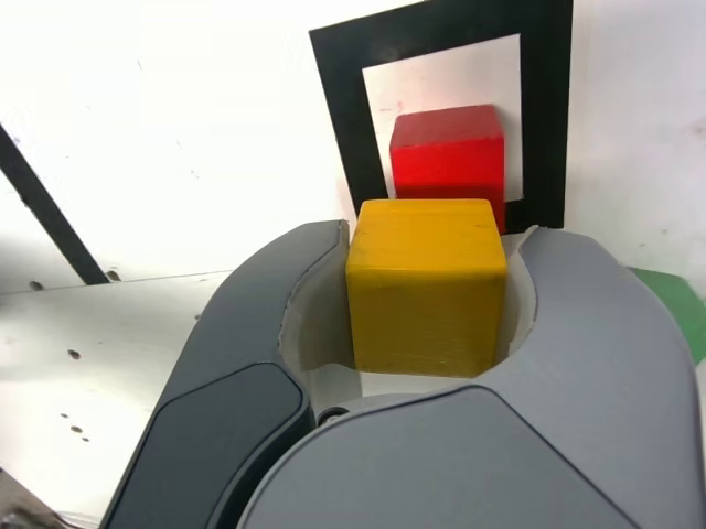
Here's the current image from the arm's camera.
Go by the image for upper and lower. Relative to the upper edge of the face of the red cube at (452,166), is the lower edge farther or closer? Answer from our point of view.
Farther
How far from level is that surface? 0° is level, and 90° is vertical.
0 degrees
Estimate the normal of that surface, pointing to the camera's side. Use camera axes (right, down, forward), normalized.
[-0.15, 0.58, -0.80]
